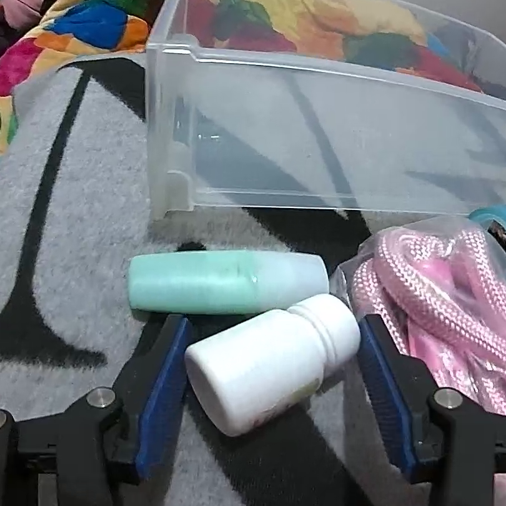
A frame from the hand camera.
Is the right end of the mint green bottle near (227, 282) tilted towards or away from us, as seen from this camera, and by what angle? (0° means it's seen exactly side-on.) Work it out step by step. Ends: right (327, 276); left (127, 285)
Axis, left to right (right, down, forward): x=0.99, y=-0.04, z=0.16
Result: 5° away
